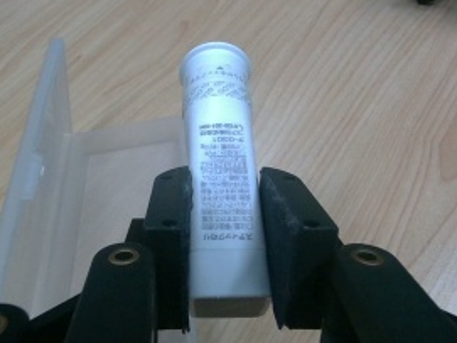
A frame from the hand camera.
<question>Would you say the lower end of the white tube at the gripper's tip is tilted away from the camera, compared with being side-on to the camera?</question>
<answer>No.</answer>
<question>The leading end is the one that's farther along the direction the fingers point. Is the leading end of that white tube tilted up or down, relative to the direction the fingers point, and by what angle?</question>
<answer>Up by 47°.</answer>
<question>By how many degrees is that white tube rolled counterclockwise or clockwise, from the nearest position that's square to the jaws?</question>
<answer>Counterclockwise by 3°.</answer>
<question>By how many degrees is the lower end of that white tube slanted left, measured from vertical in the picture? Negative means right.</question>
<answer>-5</answer>
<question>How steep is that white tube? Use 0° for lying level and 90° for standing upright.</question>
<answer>7°.</answer>
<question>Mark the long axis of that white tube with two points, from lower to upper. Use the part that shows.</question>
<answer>(x=234, y=316) and (x=210, y=43)</answer>
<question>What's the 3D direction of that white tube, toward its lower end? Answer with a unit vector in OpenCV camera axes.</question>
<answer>(0.09, 0.88, -0.47)</answer>
